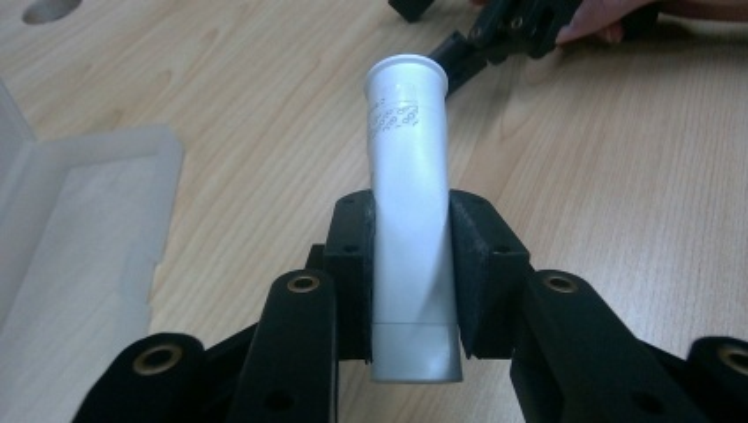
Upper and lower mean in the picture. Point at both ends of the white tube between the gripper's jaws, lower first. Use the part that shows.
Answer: (421,382) and (401,55)
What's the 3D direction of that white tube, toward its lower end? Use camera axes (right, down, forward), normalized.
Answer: [0.02, 0.94, -0.35]
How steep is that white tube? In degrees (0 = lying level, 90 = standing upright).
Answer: 12 deg
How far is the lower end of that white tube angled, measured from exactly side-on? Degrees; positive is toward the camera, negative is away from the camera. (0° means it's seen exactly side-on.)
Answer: 23
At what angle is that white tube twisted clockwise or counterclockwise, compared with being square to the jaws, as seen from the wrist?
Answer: Counterclockwise by 2 deg
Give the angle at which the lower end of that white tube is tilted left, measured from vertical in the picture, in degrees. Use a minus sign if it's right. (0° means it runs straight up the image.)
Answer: -3
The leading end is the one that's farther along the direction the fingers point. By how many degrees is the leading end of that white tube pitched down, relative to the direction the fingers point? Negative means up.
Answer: -52
